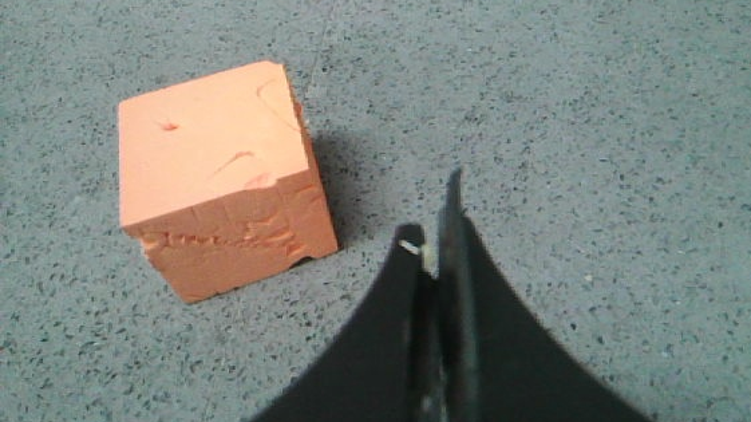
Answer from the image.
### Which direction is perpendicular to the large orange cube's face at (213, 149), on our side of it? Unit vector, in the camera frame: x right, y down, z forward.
x=-0.13, y=-0.52, z=-0.84

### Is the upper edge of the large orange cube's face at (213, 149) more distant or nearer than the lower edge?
More distant.

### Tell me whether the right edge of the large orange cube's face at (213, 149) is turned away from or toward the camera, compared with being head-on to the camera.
Toward.

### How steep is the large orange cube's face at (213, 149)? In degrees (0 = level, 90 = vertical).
1°.

